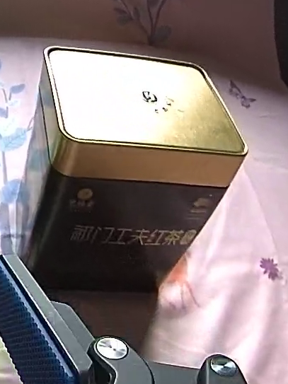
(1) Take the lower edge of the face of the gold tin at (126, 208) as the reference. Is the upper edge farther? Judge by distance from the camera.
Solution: No
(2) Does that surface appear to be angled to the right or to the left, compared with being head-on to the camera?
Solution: Right
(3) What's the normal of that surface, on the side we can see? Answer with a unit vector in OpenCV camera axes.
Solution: (0.22, 0.74, -0.64)
